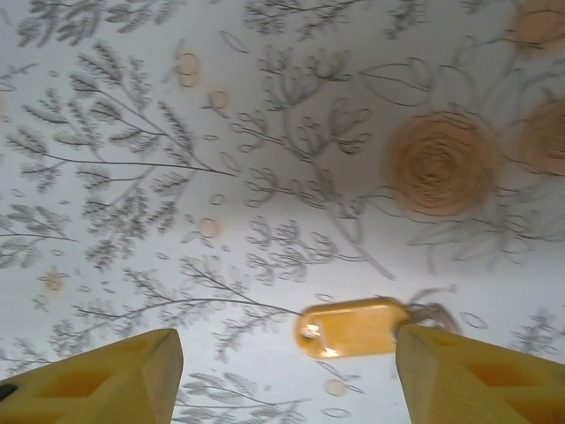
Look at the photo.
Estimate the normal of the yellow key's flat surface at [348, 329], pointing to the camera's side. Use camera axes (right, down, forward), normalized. x=-0.25, y=0.14, z=-0.96
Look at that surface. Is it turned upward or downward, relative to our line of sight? down
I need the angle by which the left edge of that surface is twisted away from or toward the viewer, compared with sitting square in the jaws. away by 14 degrees
